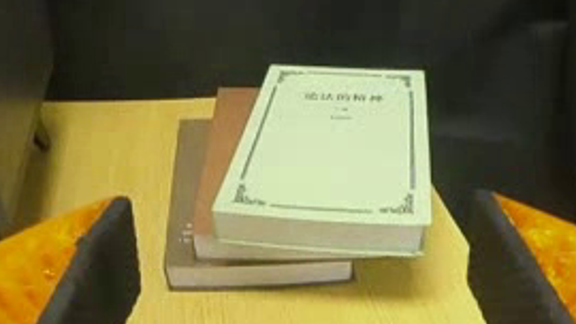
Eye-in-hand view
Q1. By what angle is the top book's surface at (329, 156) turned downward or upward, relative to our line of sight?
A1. 46° upward.

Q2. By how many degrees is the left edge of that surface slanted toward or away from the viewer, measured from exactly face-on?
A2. 9° away from the viewer.

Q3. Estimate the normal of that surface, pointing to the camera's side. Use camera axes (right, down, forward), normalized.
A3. (-0.15, -0.72, -0.68)

